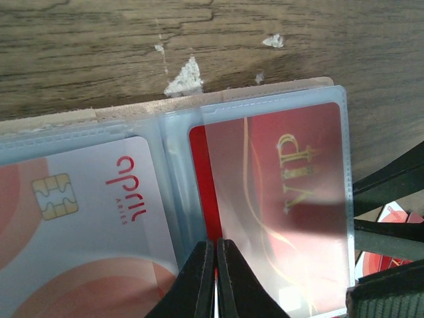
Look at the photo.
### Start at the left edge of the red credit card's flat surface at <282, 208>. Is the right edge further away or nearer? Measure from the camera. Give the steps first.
Normal (right, down, forward): [0.18, 0.18, -0.97]
Result: further away

